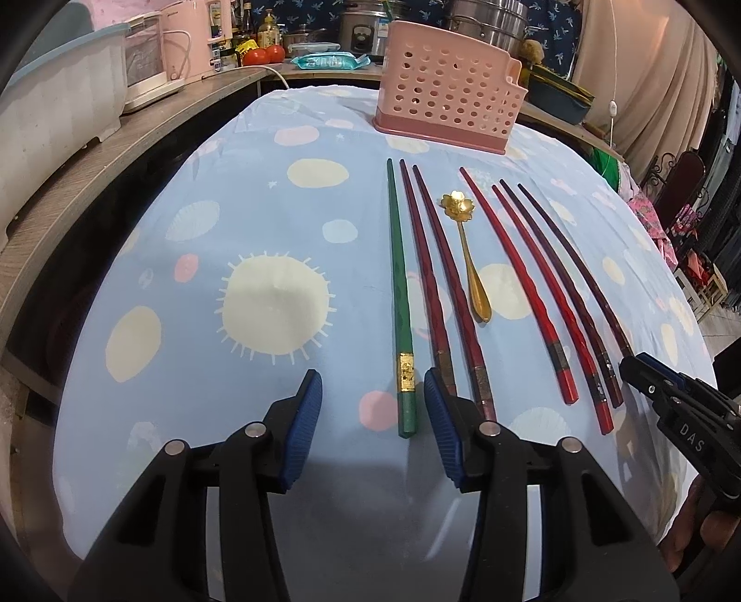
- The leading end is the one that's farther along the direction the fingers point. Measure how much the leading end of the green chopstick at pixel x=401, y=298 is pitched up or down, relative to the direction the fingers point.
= up by 39 degrees
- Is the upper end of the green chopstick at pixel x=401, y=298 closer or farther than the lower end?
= farther
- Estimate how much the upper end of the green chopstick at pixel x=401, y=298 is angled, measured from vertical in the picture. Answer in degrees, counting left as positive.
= 4
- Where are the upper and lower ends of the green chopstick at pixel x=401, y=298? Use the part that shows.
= x=388, y=158 and x=408, y=438
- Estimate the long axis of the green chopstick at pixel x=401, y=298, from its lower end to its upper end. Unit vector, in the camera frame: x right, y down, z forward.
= [0.01, -0.82, 0.58]
